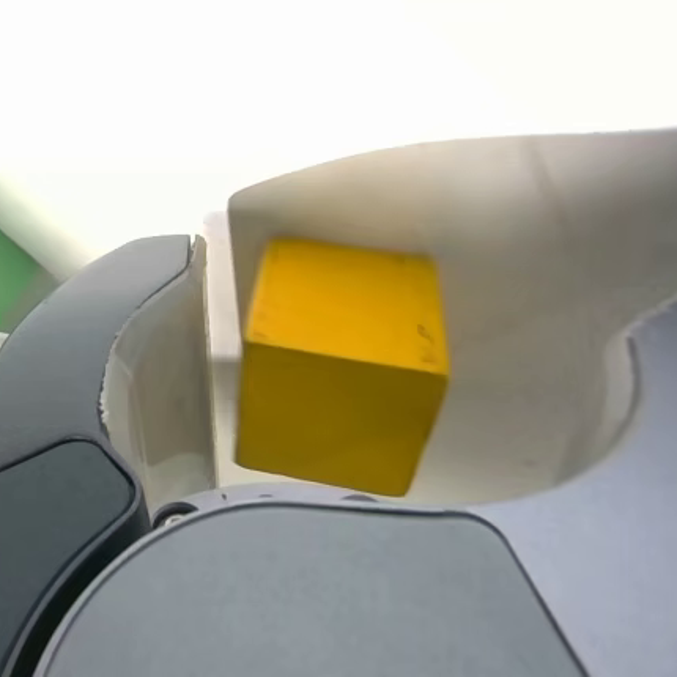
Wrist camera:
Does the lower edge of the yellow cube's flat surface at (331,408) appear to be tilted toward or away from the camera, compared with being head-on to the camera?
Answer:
away
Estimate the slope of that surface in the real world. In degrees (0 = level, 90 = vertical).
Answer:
7°
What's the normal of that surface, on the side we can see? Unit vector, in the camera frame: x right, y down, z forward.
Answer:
(-0.01, 0.55, -0.84)
